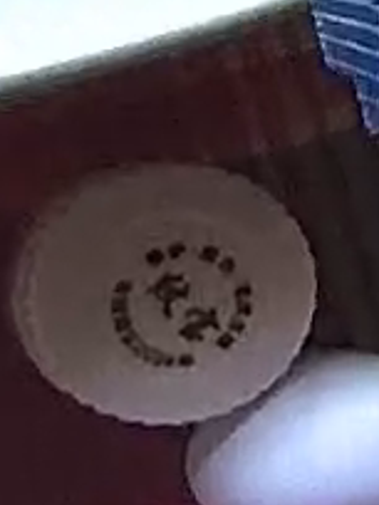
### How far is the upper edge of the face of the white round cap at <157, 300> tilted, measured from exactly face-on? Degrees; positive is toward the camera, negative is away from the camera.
5

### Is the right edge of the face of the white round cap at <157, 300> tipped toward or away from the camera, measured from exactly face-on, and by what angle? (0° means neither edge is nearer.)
13° away

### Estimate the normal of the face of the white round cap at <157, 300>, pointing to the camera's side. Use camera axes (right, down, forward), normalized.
[0.25, 0.05, -0.97]

